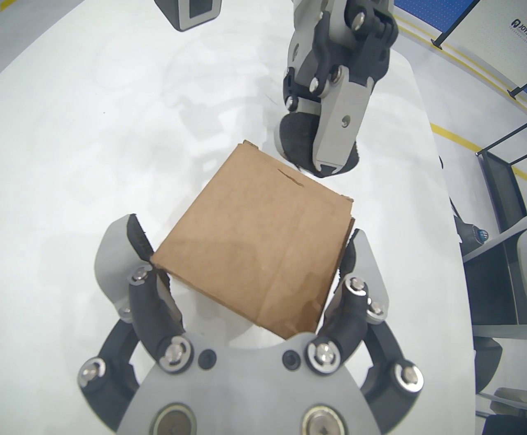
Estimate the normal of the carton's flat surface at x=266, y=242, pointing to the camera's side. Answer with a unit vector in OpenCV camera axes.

[0.30, -0.38, -0.88]

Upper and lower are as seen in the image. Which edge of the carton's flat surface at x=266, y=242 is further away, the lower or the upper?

Upper

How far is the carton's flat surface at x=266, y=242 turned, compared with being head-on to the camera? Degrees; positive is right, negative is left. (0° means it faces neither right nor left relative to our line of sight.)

19

